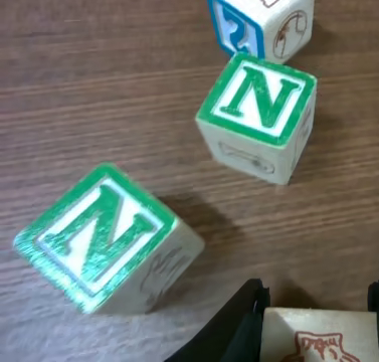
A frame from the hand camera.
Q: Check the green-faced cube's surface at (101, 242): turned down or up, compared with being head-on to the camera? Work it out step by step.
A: Normal (right, down, forward): x=-0.25, y=-0.34, z=-0.91
Result: Up
